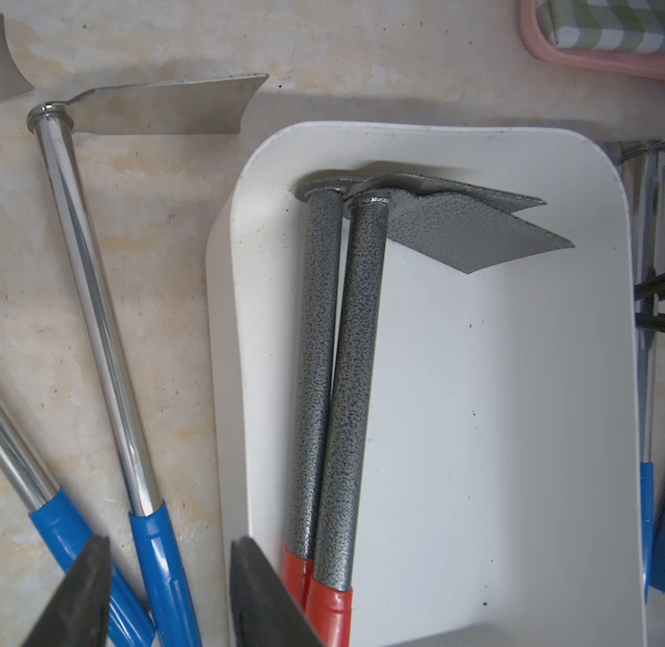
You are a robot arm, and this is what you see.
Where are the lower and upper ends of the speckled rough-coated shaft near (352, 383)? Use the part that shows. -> (331, 588) and (370, 190)
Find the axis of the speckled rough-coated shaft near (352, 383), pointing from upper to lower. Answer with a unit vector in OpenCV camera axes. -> [-0.09, 0.99, -0.13]
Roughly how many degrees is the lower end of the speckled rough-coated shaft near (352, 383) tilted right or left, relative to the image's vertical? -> left by 6°
